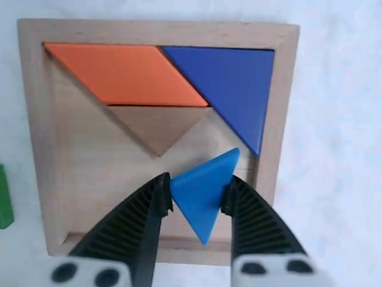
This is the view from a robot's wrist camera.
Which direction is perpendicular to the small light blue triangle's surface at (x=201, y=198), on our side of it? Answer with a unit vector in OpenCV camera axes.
(0.14, 0.38, -0.91)
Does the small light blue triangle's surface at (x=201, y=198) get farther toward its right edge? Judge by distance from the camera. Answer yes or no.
yes
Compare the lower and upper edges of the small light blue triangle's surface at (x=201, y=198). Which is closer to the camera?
upper
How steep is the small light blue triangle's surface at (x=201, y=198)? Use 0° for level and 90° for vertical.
11°
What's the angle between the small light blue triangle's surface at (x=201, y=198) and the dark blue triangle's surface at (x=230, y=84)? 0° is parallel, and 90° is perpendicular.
11°
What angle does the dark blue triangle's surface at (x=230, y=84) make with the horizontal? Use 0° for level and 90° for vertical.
0°
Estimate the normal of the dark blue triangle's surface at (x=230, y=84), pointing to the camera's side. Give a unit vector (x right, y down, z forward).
(-0.03, 0.31, -0.95)
